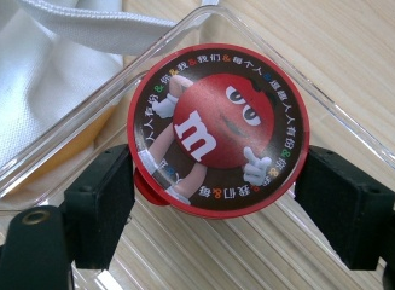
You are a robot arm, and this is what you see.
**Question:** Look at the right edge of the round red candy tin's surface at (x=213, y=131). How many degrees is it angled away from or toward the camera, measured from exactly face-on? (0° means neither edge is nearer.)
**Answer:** 6 degrees away

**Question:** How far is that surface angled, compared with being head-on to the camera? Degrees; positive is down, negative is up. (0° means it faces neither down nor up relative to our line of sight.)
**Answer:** -13

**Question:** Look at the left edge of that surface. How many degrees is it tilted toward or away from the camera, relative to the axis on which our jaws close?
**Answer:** 2 degrees toward

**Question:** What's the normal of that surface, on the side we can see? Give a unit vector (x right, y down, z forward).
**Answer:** (0.05, -0.18, -0.98)

